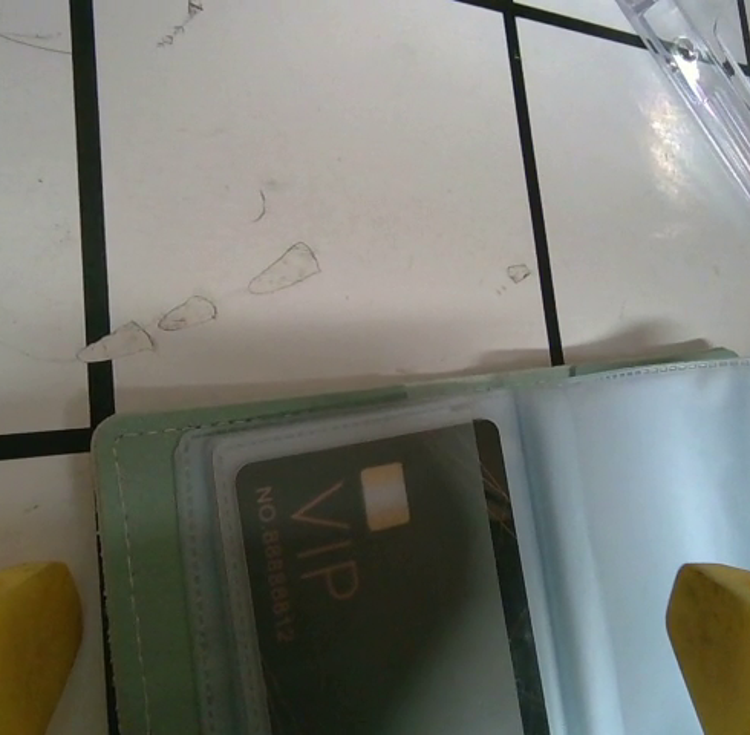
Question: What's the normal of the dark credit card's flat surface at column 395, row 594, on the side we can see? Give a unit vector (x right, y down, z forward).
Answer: x=0.44, y=-0.14, z=-0.89

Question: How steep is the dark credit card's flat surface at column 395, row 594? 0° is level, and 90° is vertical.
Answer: 0 degrees

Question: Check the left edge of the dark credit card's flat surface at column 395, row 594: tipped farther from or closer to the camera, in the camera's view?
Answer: Closer

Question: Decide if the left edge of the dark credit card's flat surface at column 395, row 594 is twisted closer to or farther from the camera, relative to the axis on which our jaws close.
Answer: Closer

